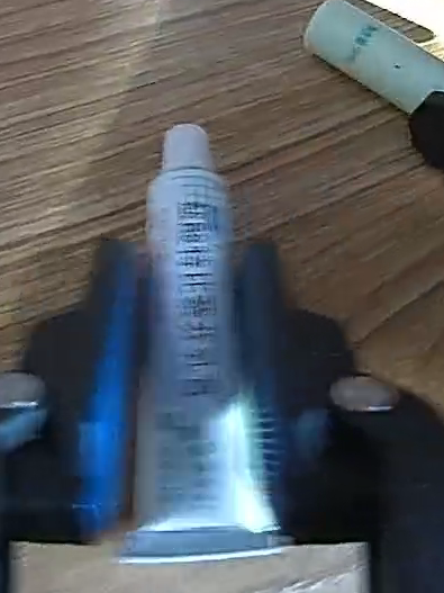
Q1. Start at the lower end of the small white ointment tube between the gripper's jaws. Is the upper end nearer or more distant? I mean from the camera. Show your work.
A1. Ends: upper column 188, row 125; lower column 193, row 560
Axis, lower to upper (right, down, forward): (-0.04, -0.87, 0.49)
Result: More distant

